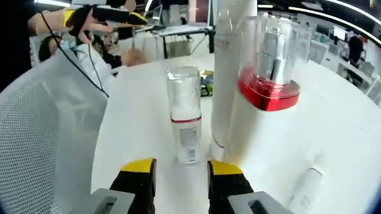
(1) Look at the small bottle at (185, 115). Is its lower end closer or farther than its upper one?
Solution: farther
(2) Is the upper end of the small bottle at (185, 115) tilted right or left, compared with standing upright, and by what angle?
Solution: 0°
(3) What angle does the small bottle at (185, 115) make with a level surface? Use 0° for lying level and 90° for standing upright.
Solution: 84°
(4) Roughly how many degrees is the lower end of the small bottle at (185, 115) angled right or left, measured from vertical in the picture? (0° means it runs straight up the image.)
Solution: 4° right
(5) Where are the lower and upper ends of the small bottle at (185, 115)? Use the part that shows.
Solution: (189, 164) and (181, 66)
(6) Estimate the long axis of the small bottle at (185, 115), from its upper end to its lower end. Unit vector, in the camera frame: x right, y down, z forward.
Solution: (0.05, 0.87, 0.50)
